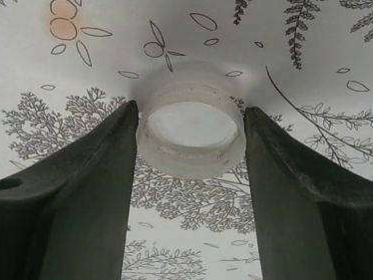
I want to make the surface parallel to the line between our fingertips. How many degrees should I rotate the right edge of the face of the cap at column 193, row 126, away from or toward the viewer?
Turn it 3 degrees away from the viewer

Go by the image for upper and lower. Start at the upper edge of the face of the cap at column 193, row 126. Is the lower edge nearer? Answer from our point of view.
Nope

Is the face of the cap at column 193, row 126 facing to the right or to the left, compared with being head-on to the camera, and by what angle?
5 degrees left

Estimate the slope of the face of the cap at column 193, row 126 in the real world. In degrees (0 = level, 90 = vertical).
1 degree

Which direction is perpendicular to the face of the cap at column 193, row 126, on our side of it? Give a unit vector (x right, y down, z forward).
x=-0.08, y=0.74, z=-0.67

